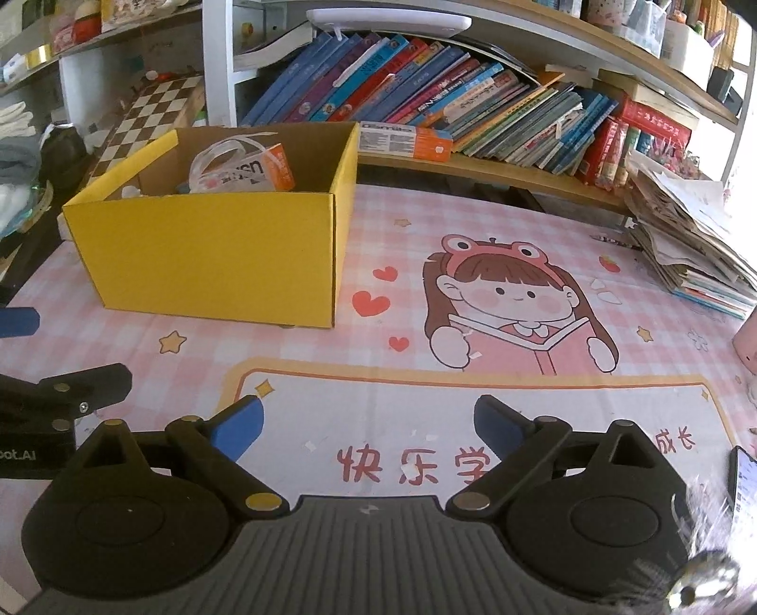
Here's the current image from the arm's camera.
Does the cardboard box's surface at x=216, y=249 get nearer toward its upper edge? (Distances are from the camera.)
yes

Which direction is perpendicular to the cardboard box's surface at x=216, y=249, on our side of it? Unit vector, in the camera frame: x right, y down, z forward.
(-0.01, 0.68, -0.73)

